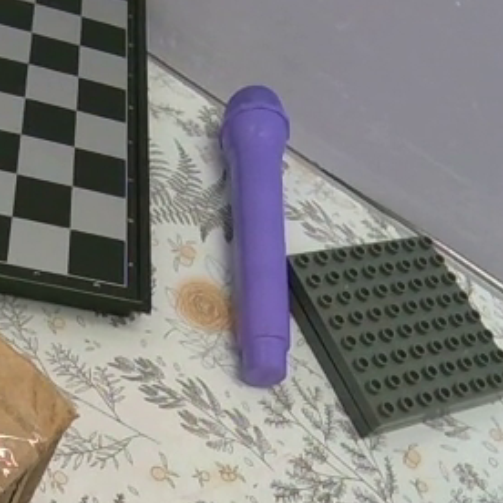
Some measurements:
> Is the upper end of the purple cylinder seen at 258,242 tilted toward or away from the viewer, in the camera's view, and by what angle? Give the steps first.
Ends: upper 252,86; lower 263,385
Axis, lower to upper (right, down, forward): (-0.05, -0.78, 0.63)
Result: Away from the viewer by 41°.
